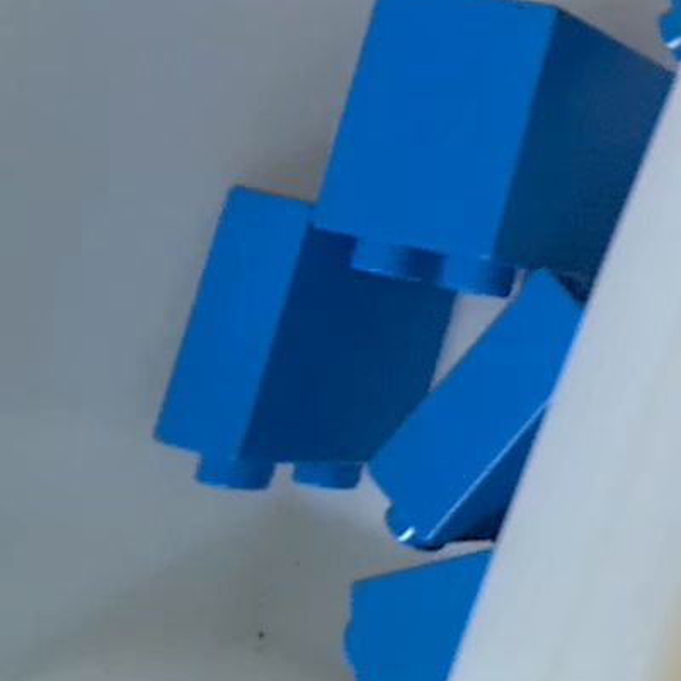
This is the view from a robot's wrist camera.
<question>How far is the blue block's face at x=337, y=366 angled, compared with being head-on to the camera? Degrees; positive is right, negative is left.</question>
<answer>42</answer>
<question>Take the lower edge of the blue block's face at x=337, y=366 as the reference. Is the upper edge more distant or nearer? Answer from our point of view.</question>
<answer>nearer</answer>
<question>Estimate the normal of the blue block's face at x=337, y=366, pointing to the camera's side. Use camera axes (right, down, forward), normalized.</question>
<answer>x=0.65, y=0.24, z=-0.72</answer>
